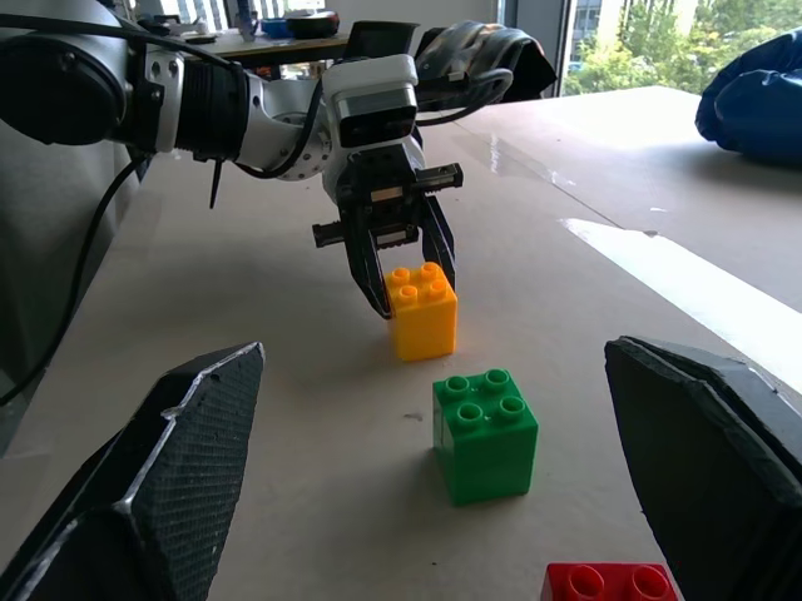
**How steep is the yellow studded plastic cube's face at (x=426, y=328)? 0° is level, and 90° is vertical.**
87°

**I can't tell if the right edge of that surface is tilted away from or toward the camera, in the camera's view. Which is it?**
Away

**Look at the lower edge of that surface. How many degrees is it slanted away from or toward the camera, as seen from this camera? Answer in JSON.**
{"direction": "away", "degrees": 33}

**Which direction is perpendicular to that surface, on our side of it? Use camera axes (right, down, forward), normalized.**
[0.16, 0.49, -0.85]

